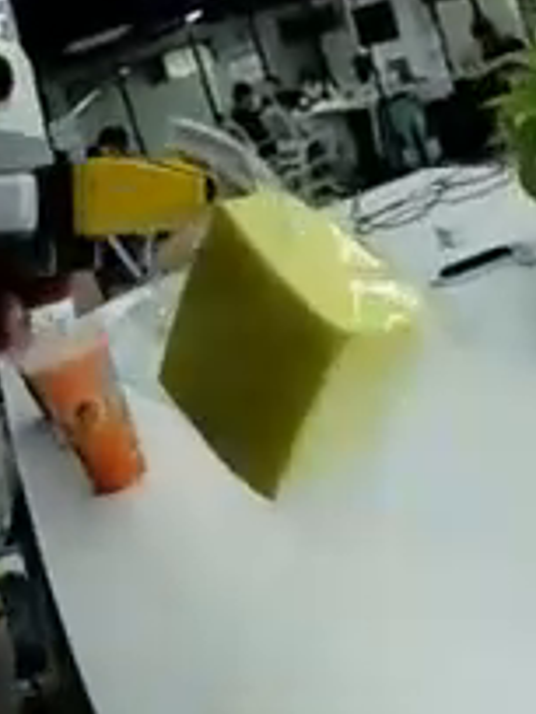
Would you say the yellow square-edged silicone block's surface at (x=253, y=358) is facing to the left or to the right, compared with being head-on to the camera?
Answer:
To the left.
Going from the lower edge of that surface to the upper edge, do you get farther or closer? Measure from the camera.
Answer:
Closer.
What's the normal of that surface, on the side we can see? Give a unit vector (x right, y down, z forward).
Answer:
(-0.72, 0.22, -0.66)
